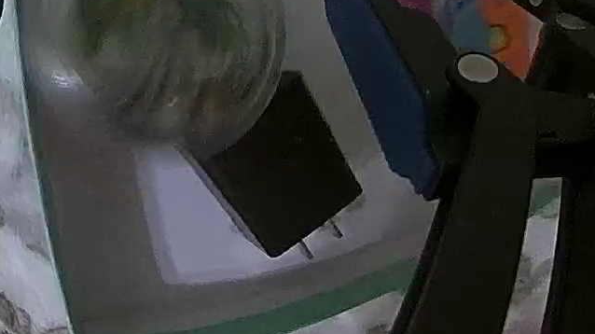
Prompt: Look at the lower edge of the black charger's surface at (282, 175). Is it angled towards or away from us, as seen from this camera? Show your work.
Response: Normal (right, down, forward): (0.44, 0.22, -0.87)
Result: Away from us

